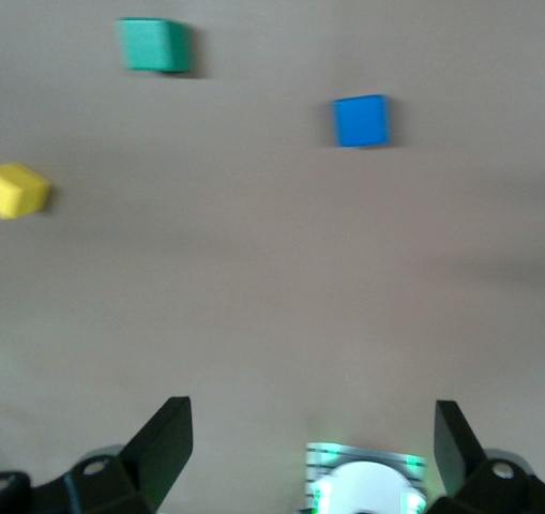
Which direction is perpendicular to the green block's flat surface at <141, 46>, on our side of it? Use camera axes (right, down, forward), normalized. x=-0.28, y=0.44, z=-0.85
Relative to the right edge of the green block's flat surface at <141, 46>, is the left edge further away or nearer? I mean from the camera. Further away.
